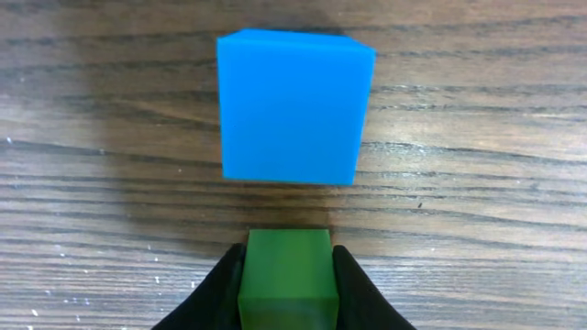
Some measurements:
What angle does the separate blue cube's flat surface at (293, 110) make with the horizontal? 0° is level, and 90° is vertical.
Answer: 3°.
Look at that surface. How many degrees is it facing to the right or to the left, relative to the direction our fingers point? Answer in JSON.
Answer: {"direction": "none", "degrees": 0}
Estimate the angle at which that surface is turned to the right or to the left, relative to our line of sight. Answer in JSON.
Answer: {"direction": "none", "degrees": 0}
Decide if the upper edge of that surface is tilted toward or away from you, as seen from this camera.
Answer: Toward.
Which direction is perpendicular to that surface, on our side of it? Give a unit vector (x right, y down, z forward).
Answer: (-0.01, 0.40, -0.92)
